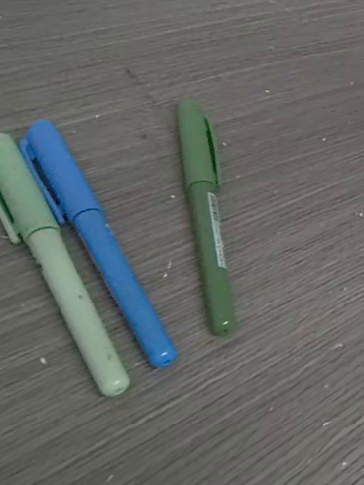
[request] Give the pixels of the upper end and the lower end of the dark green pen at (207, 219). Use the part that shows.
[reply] (190, 100) and (223, 336)
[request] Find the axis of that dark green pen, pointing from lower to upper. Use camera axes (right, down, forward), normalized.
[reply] x=-0.09, y=-0.79, z=0.60
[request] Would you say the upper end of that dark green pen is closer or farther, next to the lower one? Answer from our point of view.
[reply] farther
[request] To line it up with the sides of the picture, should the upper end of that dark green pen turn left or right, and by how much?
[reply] turn it 8 degrees right
